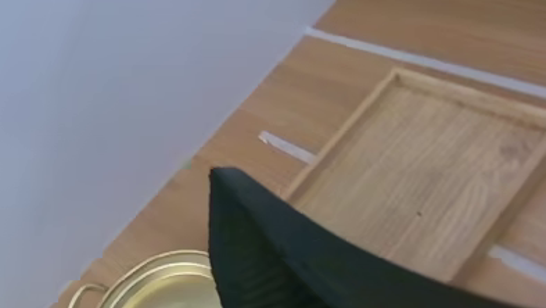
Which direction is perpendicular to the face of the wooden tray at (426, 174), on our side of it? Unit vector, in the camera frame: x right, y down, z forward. (-0.32, -0.58, -0.75)
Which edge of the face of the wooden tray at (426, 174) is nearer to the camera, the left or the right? The right edge.
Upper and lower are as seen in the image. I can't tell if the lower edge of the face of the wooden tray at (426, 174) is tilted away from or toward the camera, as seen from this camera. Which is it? Toward the camera.
